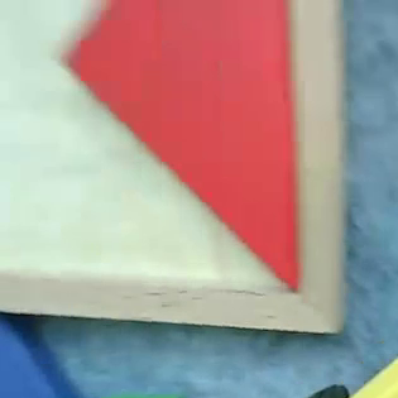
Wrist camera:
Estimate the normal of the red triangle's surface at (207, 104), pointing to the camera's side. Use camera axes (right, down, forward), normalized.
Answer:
(-0.42, 0.18, -0.89)
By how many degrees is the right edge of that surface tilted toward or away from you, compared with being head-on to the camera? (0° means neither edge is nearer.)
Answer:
24 deg toward me
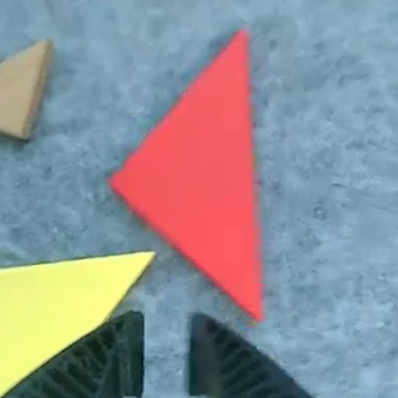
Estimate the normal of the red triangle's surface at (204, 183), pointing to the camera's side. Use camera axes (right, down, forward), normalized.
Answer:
(-0.04, 0.00, -1.00)
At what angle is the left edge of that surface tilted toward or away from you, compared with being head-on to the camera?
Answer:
2 deg away from me
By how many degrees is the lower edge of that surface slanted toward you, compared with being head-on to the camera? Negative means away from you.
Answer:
2
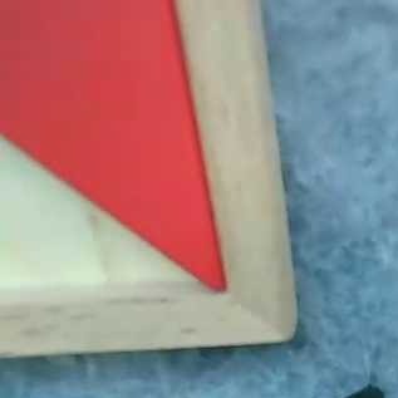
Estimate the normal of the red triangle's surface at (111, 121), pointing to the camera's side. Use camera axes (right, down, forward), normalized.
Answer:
(-0.26, 0.26, -0.93)
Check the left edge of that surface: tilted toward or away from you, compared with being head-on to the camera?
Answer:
Away from me
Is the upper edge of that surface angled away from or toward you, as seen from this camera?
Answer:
Toward me
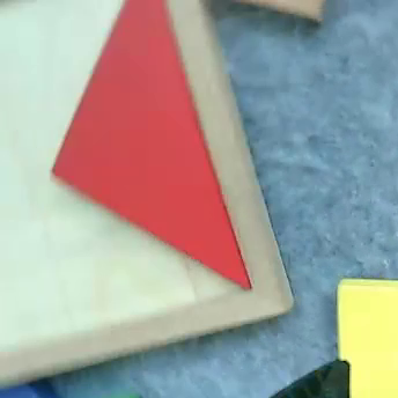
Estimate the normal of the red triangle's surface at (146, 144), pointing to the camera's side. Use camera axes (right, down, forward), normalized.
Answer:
(-0.39, 0.10, -0.91)
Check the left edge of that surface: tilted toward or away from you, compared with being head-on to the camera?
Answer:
Away from me
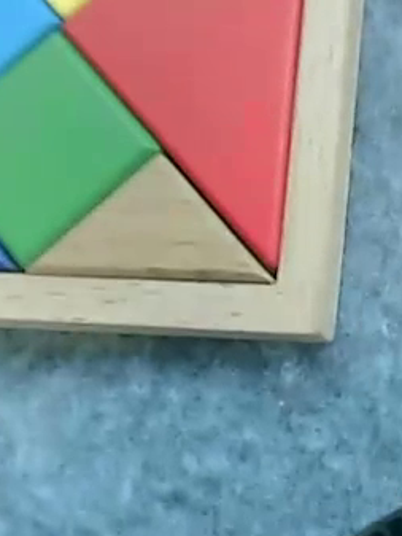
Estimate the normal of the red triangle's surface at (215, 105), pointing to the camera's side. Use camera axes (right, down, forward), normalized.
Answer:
(-0.41, -0.25, -0.88)
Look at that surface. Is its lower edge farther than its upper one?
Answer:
No
